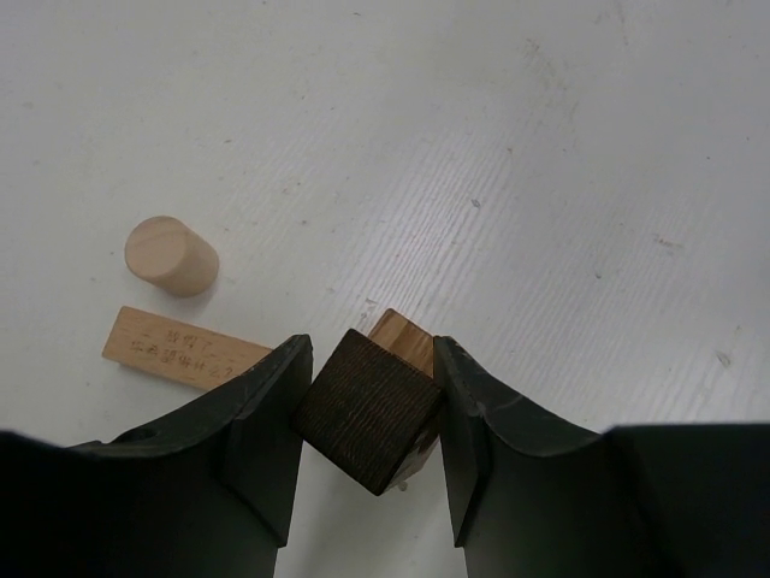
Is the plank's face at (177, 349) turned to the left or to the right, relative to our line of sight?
To the left
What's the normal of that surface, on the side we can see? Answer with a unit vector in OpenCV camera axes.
[-0.10, -0.26, -0.96]
